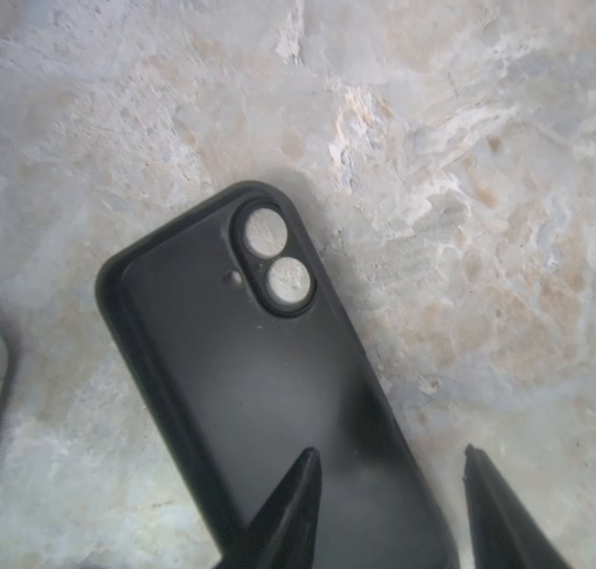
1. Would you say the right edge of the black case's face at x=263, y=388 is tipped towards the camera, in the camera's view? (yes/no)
Yes.
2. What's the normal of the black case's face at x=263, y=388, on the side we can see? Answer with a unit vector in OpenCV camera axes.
x=-0.31, y=0.07, z=-0.95
